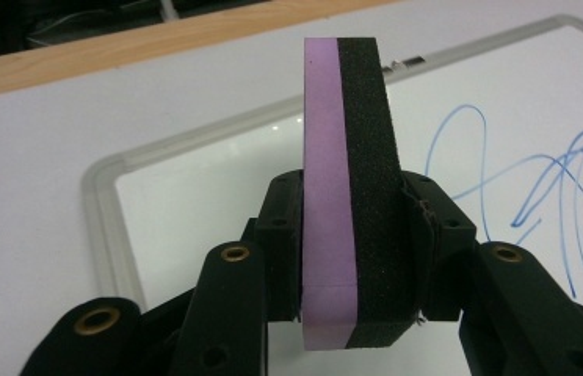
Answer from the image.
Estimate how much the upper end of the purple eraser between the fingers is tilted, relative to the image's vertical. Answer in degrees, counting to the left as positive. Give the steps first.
Ends: upper (x=324, y=38); lower (x=332, y=348)
Result: 2
